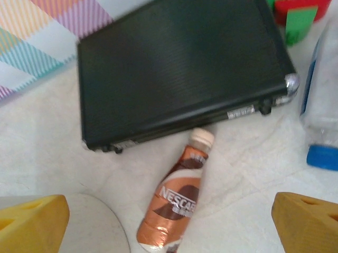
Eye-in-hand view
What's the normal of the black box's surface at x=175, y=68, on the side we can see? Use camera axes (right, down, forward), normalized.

x=-0.38, y=-0.19, z=-0.91

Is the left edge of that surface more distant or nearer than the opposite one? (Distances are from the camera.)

more distant

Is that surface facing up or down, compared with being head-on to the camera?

up

